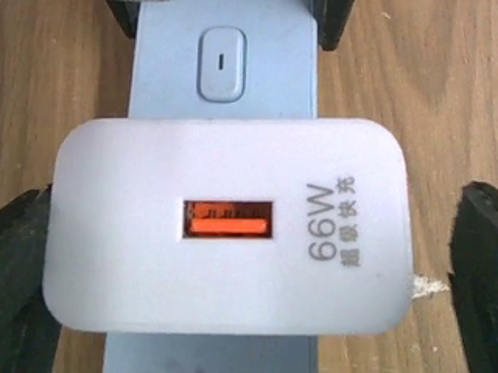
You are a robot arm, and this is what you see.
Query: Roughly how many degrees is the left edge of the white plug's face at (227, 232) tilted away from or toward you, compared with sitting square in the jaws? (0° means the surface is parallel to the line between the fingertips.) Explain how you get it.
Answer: Normal (right, down, forward): (-0.06, -0.05, -1.00)
Line between the fingertips: (1.00, -0.01, -0.02)
Result: Away by 2 degrees
